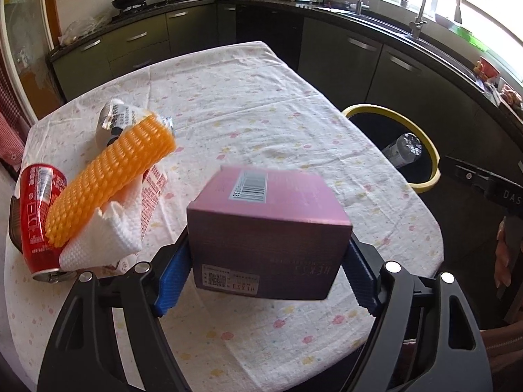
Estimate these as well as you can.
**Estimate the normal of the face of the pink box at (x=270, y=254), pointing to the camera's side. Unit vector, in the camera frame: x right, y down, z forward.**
[-0.06, 0.32, -0.95]

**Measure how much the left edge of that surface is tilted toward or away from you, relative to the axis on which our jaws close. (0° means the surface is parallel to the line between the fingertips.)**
away from me by 4 degrees

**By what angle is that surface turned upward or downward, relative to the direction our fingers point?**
upward by 3 degrees

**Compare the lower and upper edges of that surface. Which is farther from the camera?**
the lower edge

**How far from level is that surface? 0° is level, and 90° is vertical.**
51 degrees

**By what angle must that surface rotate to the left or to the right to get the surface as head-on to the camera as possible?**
turn it to the right by 2 degrees

